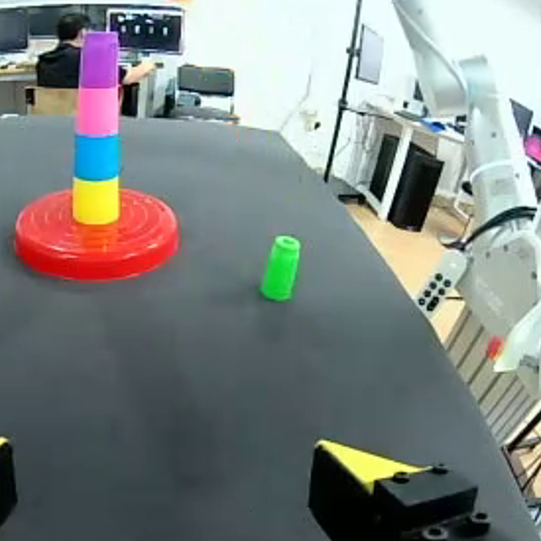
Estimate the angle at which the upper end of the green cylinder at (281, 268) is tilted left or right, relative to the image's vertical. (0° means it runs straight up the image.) right by 13°
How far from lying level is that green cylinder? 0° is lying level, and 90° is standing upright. 85°
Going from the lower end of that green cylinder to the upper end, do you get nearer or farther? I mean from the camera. nearer
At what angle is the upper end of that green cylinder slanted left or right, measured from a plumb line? left by 2°
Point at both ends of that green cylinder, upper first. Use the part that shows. (289, 236) and (274, 300)
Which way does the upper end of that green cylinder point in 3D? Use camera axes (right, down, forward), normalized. (0.20, -0.89, -0.41)
